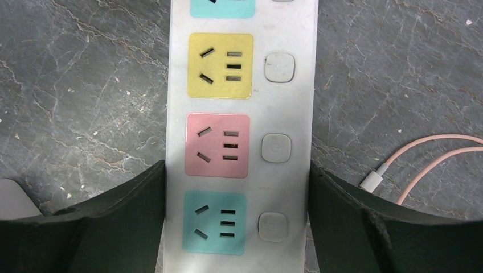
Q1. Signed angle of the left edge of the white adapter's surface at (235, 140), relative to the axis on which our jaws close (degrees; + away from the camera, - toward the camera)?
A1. 1

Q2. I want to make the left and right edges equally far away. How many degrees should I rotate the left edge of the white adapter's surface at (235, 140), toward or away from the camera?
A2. Turn it 2° toward the camera.

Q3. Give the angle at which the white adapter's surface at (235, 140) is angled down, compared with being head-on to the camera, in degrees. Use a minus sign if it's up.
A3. 3

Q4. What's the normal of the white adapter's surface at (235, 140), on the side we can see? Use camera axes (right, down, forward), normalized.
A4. [-0.01, 0.03, -1.00]

